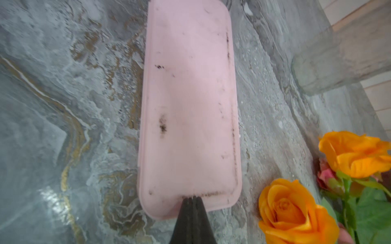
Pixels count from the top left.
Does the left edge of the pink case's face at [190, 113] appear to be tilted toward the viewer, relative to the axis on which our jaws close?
yep
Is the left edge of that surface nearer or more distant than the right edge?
nearer
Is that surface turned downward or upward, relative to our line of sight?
upward
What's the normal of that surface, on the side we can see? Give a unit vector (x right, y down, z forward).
(0.43, -0.20, -0.88)
